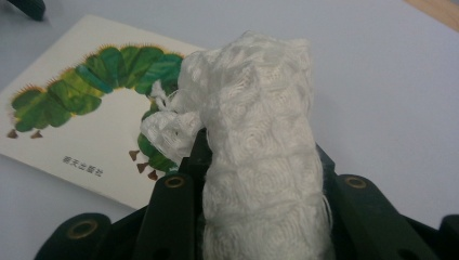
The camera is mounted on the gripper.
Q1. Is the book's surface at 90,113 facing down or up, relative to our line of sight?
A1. up

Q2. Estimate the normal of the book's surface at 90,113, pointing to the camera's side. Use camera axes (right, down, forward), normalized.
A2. x=0.09, y=-0.48, z=-0.87

